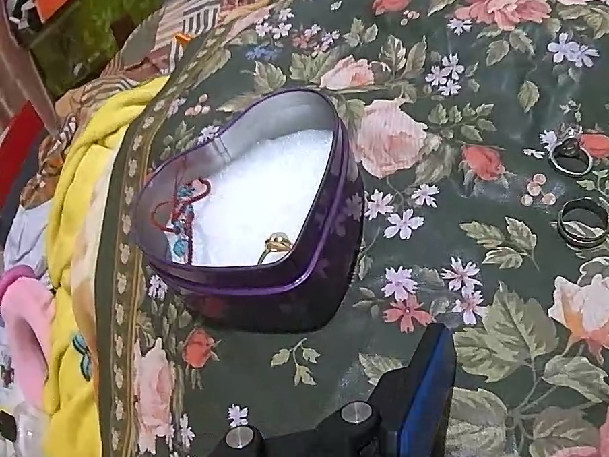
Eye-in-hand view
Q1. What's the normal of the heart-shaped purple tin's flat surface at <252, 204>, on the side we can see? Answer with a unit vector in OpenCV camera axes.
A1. x=-0.37, y=-0.66, z=-0.65

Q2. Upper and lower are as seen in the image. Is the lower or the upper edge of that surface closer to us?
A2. The lower edge.

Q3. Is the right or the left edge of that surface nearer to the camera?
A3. The right edge.

